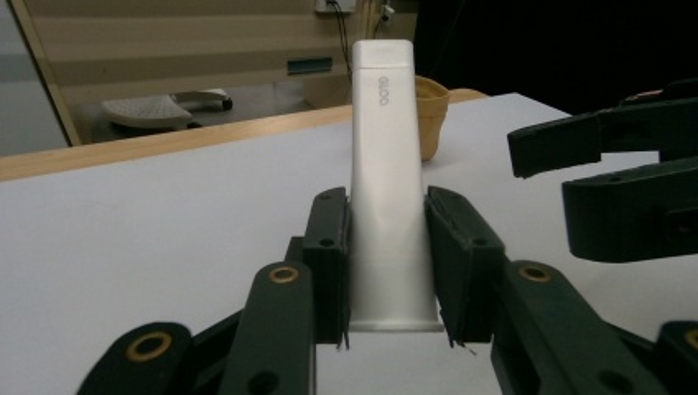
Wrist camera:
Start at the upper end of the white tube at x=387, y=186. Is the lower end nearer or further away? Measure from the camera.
nearer
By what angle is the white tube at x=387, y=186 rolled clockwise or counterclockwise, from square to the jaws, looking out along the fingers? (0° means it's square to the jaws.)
0°
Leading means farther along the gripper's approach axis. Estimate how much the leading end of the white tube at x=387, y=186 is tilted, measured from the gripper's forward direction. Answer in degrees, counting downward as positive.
-52
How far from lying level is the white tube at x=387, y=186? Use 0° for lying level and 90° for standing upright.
35°
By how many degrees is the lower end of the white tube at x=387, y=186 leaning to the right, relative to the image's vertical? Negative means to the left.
3
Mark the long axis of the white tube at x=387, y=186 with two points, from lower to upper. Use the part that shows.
x=394, y=330 and x=380, y=39
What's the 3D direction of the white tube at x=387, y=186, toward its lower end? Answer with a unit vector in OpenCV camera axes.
[0.01, 0.94, -0.34]
